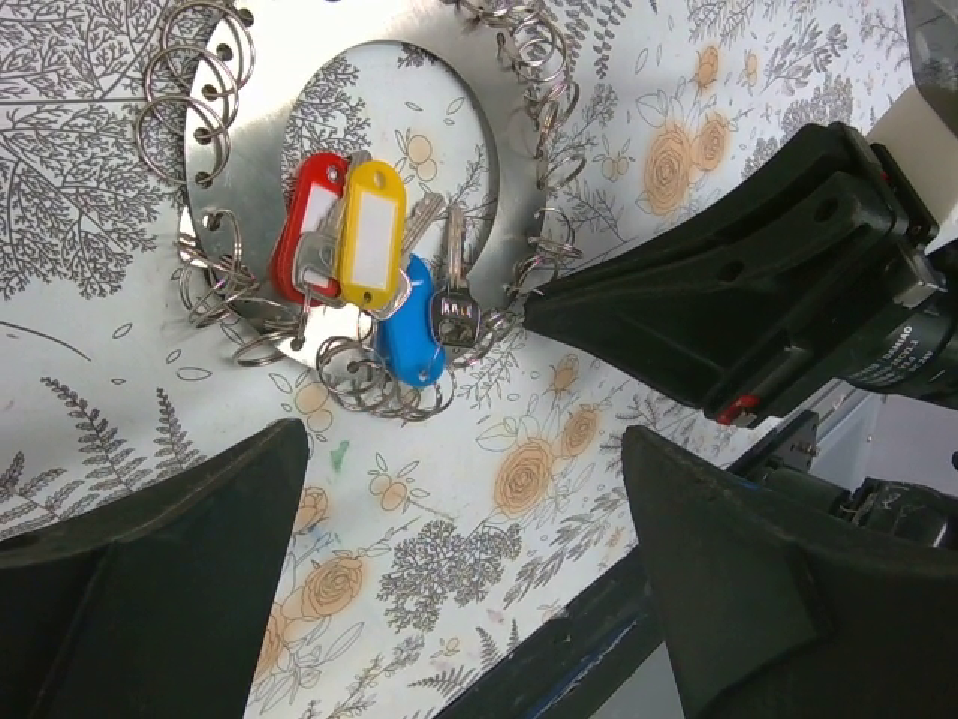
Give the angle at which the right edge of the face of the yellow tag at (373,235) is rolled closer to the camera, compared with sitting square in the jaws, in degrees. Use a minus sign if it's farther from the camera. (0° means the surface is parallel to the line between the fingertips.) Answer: -45
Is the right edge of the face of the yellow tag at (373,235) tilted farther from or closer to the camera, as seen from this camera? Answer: farther
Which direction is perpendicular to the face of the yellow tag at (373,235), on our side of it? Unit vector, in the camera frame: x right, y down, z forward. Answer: [0.72, 0.07, -0.69]
